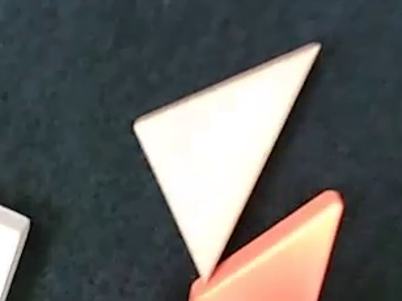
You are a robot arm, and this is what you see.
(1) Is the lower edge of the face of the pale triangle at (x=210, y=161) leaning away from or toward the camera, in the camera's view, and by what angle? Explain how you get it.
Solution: Normal (right, down, forward): x=0.00, y=0.22, z=-0.97
Result: 14 deg away
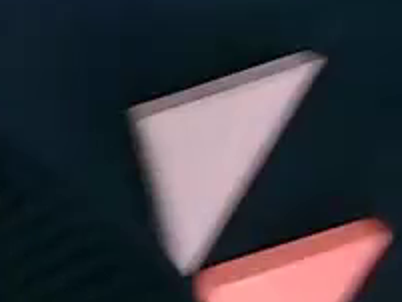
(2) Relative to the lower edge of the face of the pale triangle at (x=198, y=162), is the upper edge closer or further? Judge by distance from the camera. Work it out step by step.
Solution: Normal (right, down, forward): x=0.41, y=0.33, z=-0.85
Result: Closer
